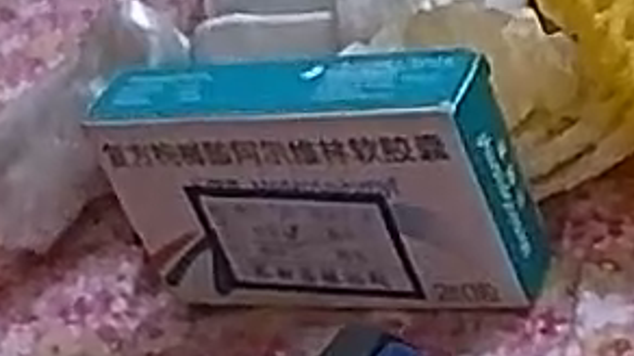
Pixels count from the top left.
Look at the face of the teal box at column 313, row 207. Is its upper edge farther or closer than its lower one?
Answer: closer
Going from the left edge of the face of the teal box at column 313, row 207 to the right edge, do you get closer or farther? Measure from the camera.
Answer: closer
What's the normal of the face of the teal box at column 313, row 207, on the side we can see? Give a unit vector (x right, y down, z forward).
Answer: x=-0.39, y=0.63, z=-0.67
